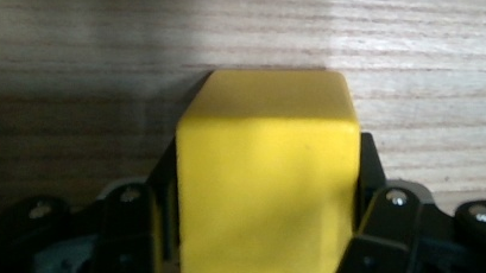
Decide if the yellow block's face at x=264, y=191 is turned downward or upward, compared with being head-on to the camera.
Downward
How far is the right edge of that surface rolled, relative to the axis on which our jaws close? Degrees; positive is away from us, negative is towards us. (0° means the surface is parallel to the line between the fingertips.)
3
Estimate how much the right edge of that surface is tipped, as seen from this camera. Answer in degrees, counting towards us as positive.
2
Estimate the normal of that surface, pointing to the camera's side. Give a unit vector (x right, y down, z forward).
x=-0.07, y=0.37, z=-0.93
